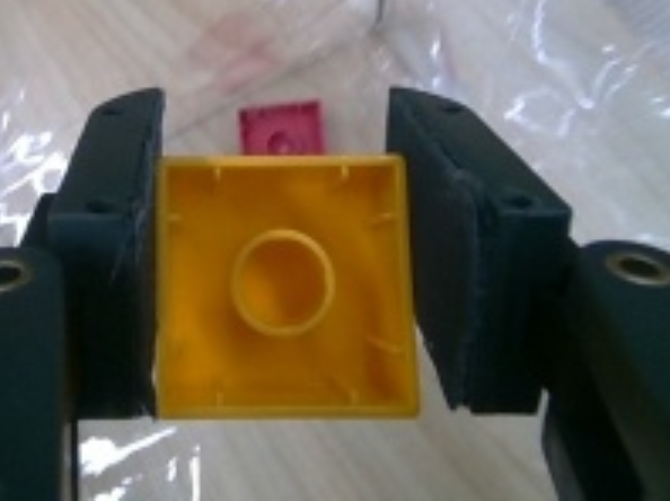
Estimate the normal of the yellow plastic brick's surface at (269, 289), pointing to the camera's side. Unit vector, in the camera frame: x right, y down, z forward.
x=0.17, y=0.02, z=-0.99
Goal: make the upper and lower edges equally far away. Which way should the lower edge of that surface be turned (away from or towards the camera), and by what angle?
Turn it towards the camera by 4 degrees
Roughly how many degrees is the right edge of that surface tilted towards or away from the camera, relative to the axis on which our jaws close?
0 degrees
